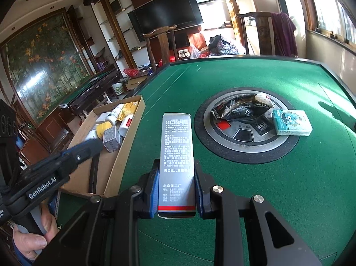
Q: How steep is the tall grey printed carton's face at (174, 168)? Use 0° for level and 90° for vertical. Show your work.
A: Normal (right, down, forward): (0.01, -0.58, -0.81)
Up: (-0.29, -0.70, -0.66)
Result: 21 degrees
